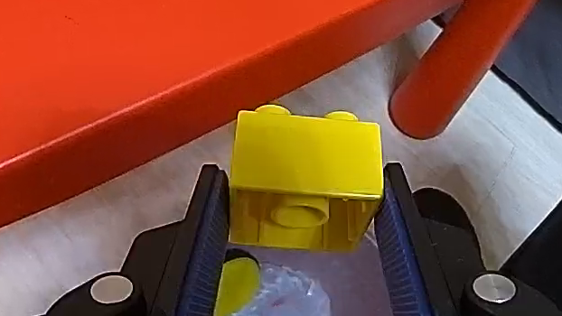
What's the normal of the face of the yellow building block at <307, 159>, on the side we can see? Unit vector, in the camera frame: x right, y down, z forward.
x=0.11, y=-0.40, z=-0.91
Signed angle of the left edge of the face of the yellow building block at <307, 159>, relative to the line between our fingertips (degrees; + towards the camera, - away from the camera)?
7
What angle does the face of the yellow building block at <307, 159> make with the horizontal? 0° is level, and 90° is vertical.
4°
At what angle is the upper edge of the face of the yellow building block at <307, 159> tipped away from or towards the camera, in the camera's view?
24° away
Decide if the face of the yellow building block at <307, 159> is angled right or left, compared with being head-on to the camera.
Right
